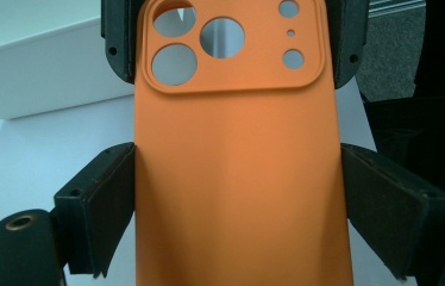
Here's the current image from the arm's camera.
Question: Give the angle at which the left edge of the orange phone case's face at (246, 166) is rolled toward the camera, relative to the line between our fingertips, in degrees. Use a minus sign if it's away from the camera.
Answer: -5

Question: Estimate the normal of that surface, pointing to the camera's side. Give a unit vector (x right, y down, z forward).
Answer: x=-0.02, y=-0.09, z=-1.00

